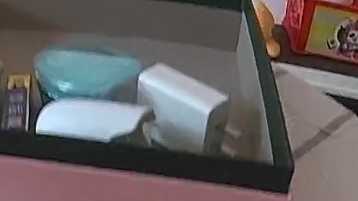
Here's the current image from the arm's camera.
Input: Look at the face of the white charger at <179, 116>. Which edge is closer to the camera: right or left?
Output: the right edge
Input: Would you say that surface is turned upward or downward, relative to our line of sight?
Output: down
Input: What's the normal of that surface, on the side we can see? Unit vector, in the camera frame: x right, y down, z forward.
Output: (-0.55, 0.28, -0.79)
